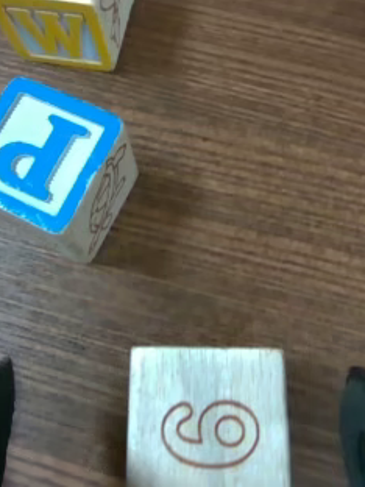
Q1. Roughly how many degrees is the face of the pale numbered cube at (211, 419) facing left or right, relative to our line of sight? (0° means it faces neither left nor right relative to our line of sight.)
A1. 1° left

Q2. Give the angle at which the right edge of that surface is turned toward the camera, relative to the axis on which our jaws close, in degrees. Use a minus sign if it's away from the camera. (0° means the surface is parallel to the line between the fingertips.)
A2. 4

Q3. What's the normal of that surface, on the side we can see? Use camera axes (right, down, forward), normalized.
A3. [-0.07, -0.20, -0.98]

